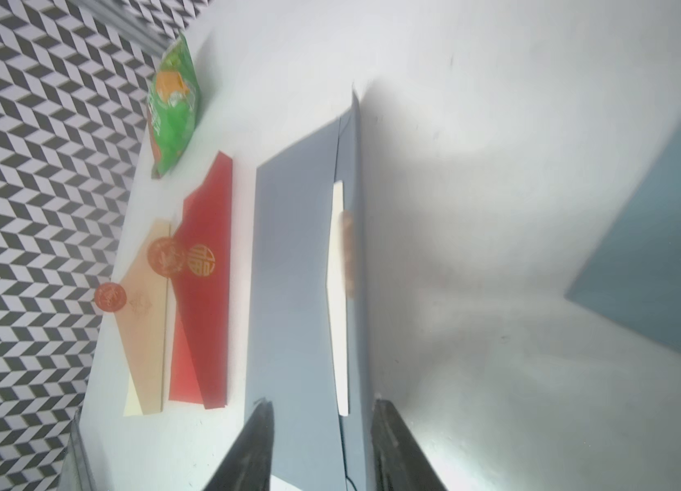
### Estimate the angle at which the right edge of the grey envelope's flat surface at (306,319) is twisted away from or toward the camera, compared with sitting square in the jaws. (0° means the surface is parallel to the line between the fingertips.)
Toward by 42°

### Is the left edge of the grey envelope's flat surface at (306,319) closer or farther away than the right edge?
Farther away

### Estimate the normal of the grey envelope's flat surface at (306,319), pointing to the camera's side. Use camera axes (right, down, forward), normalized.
[-0.58, -0.21, -0.79]

